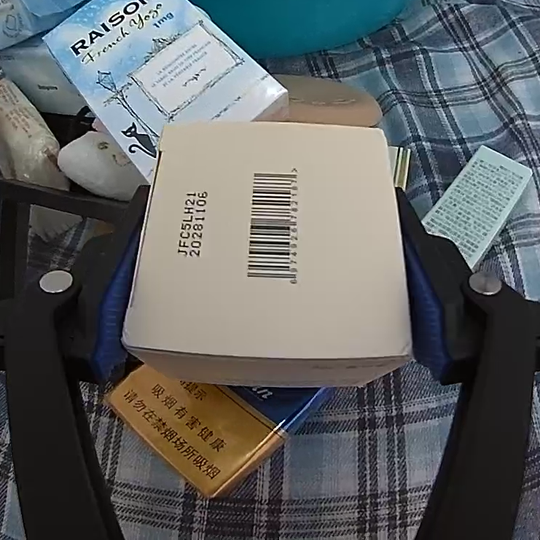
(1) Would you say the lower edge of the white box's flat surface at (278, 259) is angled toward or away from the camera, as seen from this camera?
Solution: toward
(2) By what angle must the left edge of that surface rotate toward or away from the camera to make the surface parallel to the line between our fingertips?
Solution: turn it 1 degree toward the camera
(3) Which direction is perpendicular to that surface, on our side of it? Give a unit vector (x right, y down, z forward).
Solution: [-0.01, -0.34, -0.94]
